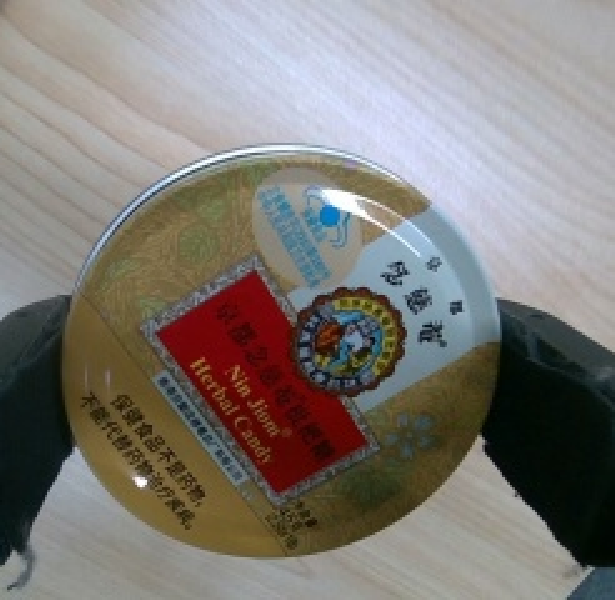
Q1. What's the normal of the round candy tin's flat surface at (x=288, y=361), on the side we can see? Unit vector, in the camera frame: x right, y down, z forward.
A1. (0.19, 0.32, -0.93)

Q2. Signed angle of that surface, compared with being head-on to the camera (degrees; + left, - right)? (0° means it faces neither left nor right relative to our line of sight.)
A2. -10

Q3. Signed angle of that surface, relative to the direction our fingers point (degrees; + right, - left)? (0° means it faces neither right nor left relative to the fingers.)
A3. 3

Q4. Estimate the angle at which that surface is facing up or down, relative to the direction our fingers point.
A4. 1° down

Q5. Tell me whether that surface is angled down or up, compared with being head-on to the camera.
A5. down

